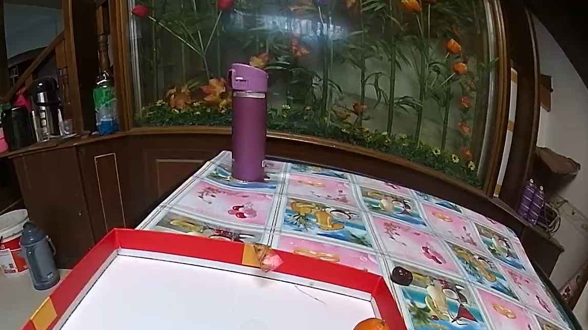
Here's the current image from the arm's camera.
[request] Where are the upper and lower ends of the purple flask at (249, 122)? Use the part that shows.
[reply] (250, 64) and (246, 181)
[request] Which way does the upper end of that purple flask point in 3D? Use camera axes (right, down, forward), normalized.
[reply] [0.14, -0.96, -0.23]
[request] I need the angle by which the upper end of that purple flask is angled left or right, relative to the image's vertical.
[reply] 2 degrees right
